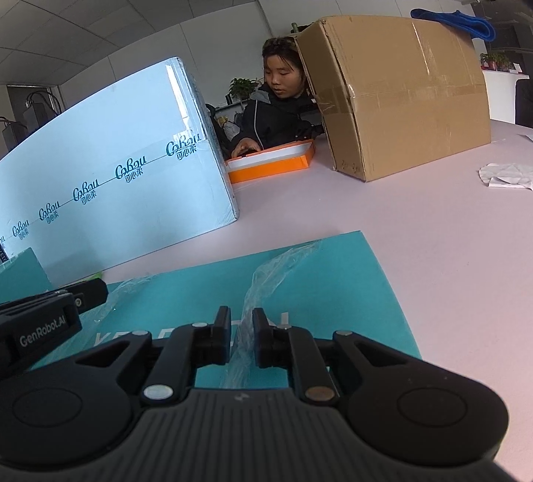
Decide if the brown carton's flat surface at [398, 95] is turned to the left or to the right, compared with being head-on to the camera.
right
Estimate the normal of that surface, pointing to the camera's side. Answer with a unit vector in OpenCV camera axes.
x=0.22, y=0.38, z=-0.90
